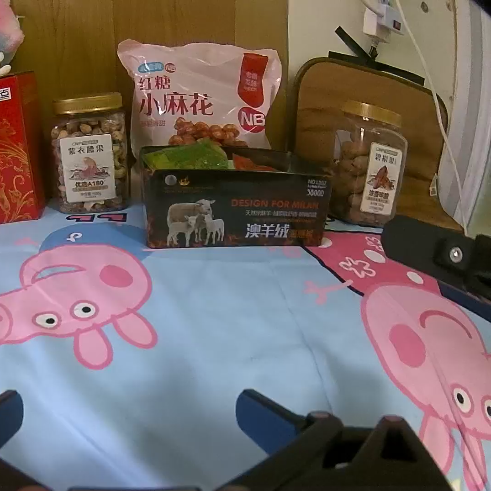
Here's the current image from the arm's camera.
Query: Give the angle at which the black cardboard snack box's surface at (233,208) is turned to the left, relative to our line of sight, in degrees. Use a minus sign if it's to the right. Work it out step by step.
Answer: Normal (right, down, forward): (0.29, 0.44, -0.85)
Result: -17
